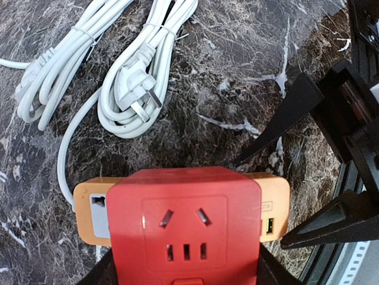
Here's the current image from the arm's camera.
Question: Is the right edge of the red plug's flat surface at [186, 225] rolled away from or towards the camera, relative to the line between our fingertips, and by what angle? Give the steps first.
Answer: Normal (right, down, forward): x=0.06, y=-0.04, z=-1.00
Line between the fingertips: x=1.00, y=-0.02, z=0.01
Result: Away by 3 deg

